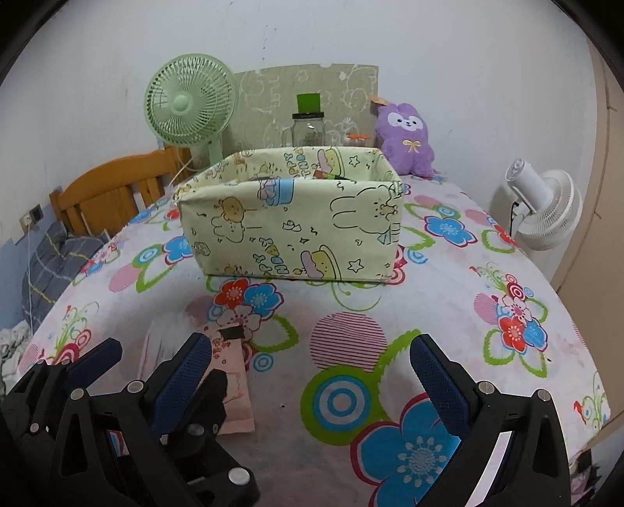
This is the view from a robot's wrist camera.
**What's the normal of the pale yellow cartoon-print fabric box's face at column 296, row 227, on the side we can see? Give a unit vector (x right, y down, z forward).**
x=-0.11, y=0.59, z=-0.80

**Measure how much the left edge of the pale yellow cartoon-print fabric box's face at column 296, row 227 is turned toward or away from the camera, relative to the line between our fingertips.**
7 degrees away from the camera.

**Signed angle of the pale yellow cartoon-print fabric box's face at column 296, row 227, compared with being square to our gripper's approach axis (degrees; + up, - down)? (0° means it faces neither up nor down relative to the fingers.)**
-25

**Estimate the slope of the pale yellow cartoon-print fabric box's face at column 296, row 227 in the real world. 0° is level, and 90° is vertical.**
89 degrees.

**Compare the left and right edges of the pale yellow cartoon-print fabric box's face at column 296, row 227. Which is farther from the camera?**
The left edge.

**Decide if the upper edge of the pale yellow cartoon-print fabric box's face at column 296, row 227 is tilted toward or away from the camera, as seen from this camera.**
Toward the camera.

